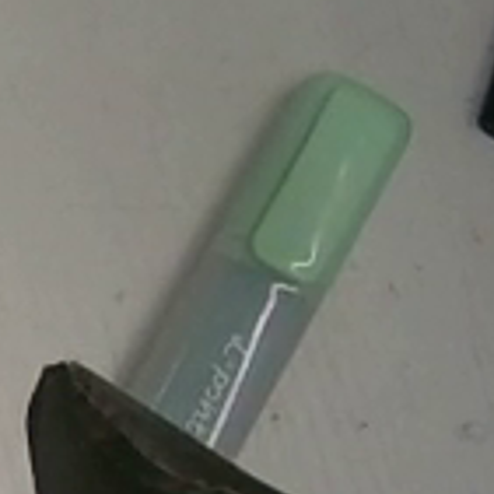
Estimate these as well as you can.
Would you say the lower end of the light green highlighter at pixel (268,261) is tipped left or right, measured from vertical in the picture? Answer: Left
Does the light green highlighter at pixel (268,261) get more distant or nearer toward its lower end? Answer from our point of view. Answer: Nearer
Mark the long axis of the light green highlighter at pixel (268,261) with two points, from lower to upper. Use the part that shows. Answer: (174,427) and (366,88)
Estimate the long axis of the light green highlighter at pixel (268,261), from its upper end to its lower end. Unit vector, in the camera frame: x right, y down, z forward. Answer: [-0.46, 0.85, -0.27]
